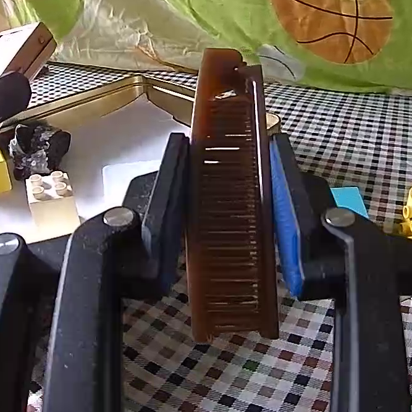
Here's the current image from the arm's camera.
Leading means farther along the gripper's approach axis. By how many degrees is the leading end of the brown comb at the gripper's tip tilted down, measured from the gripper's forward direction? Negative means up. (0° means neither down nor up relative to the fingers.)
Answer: -36
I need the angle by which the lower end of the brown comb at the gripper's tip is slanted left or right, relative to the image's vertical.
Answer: right by 2 deg
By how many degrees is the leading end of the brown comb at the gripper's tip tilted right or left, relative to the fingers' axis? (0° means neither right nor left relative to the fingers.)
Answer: left by 2 deg
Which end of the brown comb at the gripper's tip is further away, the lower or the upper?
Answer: upper
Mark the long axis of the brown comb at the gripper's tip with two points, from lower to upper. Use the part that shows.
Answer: (235, 342) and (224, 48)
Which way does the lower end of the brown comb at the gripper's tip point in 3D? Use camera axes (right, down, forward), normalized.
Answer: x=0.01, y=0.97, z=-0.26
